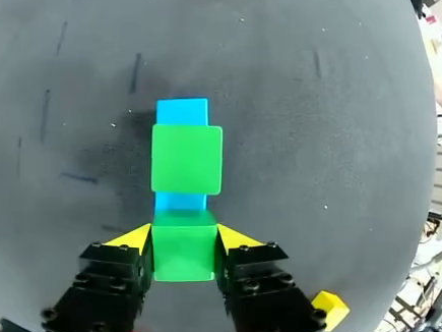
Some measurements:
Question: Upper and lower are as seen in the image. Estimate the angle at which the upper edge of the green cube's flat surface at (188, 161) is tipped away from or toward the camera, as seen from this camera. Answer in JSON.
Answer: {"direction": "toward", "degrees": 3}

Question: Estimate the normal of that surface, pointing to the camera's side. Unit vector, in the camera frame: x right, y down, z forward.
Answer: (0.11, 0.08, -0.99)

